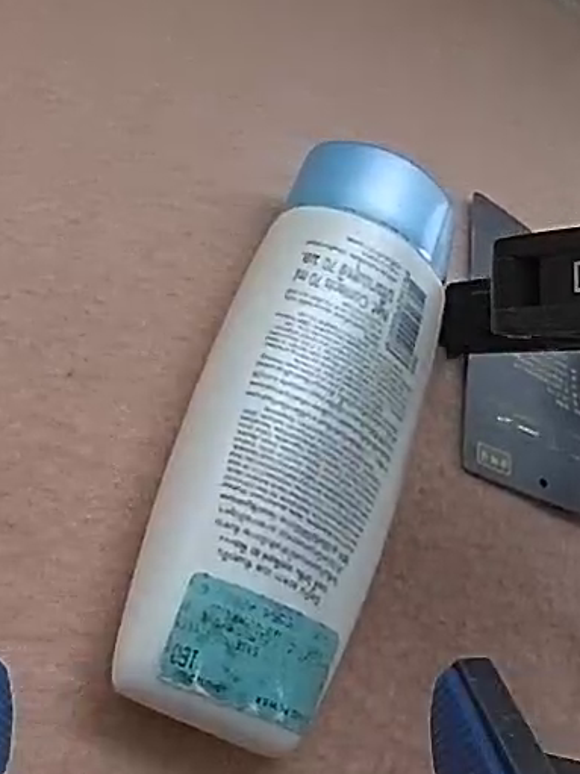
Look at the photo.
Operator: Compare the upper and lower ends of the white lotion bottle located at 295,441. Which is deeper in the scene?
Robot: The upper end.
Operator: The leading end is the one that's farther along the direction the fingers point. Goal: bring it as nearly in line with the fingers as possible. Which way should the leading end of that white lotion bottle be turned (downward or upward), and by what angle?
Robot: Turn it downward by 43°.
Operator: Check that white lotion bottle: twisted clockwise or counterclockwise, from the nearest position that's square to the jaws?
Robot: Clockwise.
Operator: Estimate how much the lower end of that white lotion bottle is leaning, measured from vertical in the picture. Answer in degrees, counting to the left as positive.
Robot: 19
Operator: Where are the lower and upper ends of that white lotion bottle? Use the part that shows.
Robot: 193,730 and 392,151
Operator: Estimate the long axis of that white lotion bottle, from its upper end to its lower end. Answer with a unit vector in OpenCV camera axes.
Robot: [-0.28, 0.79, -0.55]
